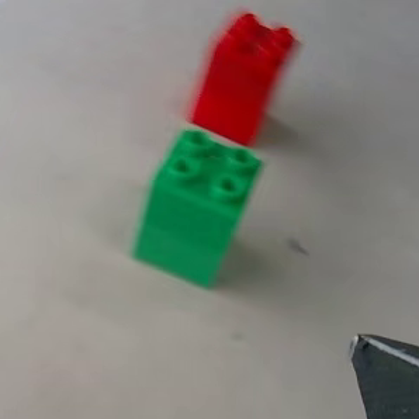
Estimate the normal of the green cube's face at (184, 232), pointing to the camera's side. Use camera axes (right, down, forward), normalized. x=-0.22, y=0.48, z=-0.85
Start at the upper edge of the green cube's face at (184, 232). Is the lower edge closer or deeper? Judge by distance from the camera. Deeper.
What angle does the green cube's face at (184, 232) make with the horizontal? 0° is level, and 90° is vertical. 79°.
